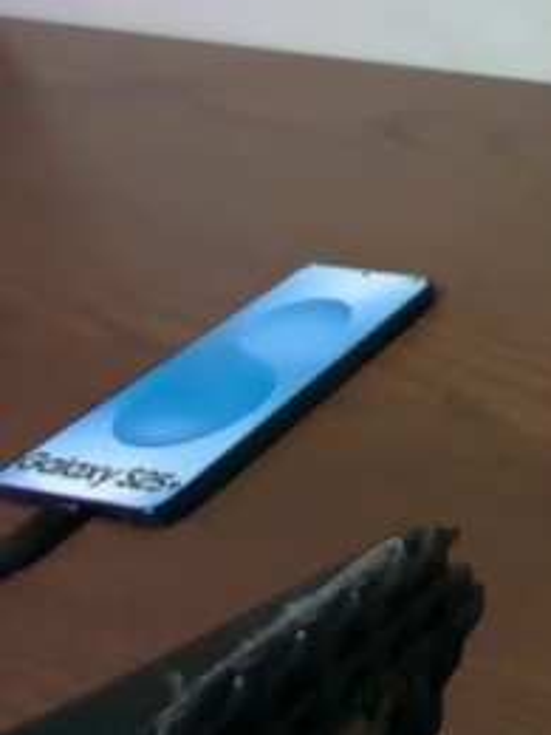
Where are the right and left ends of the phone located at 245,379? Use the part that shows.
408,260 and 40,525
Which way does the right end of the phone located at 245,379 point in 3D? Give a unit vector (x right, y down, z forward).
(0.65, -0.57, 0.50)
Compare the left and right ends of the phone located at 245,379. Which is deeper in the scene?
The right end.
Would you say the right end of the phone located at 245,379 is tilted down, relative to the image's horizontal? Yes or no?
No.
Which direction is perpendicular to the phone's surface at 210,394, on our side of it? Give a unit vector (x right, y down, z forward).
(-0.31, -0.81, -0.50)
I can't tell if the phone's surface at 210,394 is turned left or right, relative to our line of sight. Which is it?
Left.
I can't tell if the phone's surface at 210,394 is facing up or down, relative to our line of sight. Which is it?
Up.
